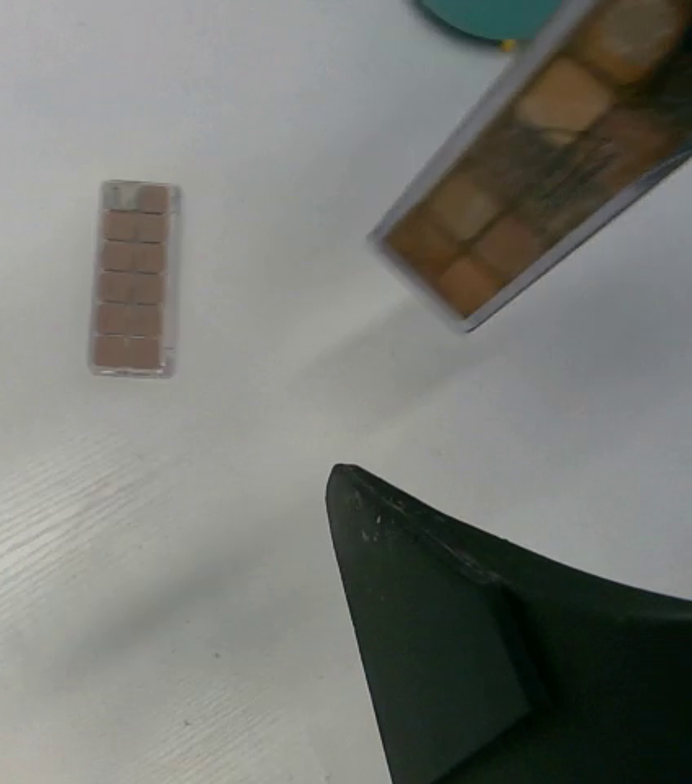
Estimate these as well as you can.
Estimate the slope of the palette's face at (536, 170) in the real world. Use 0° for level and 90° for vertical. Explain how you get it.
Normal (right, down, forward): x=-0.60, y=0.43, z=-0.68
Up: x=0.32, y=-0.24, z=-0.92
Result: 71°.

